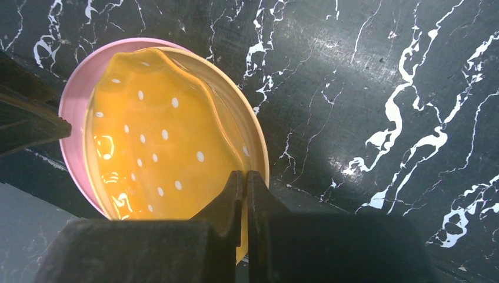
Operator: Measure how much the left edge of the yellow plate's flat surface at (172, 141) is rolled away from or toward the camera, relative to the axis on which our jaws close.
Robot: Away by 34°.
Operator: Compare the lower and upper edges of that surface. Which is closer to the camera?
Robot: Upper.
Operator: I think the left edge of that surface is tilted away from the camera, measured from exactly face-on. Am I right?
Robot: Yep.
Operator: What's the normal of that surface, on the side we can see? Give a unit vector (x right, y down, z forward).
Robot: [-0.56, 0.22, -0.80]
